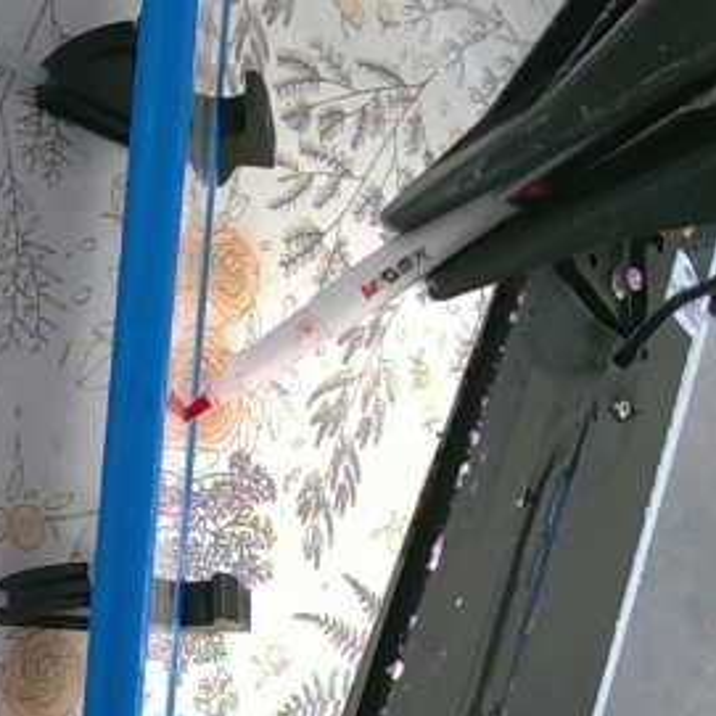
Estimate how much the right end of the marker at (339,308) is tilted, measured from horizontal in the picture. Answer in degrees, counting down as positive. -35
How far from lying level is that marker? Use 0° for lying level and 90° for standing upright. 51 degrees
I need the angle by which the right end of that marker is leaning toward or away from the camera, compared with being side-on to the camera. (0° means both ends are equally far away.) toward the camera by 5 degrees
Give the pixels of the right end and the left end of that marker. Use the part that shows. (509,189) and (183,416)
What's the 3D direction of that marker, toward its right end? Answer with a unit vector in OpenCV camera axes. x=0.83, y=-0.55, z=-0.09
